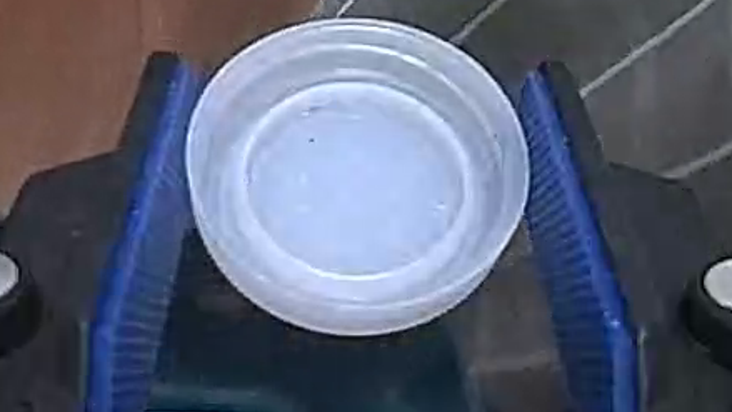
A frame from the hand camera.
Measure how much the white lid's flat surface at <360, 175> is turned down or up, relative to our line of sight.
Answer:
up by 27°
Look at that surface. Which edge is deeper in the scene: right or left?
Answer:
the right edge
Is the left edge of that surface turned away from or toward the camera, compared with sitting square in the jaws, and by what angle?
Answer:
toward the camera by 7°
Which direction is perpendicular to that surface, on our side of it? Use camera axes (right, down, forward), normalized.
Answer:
x=0.14, y=-0.42, z=-0.90
